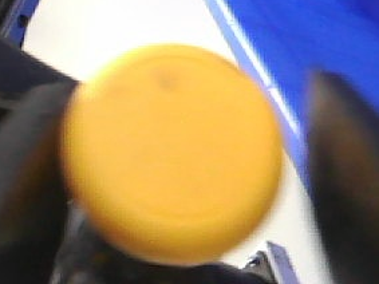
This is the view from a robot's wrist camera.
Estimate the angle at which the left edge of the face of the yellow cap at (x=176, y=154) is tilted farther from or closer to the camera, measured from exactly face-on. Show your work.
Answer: Normal (right, down, forward): (0.08, -0.29, -0.95)
Result: 4 degrees closer
